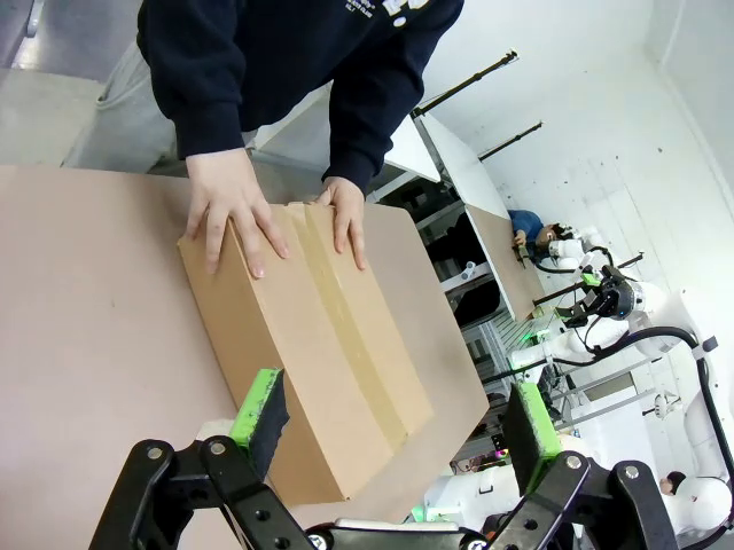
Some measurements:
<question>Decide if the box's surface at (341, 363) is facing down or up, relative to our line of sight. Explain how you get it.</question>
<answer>Normal (right, down, forward): x=0.77, y=-0.40, z=-0.51
Result: up</answer>
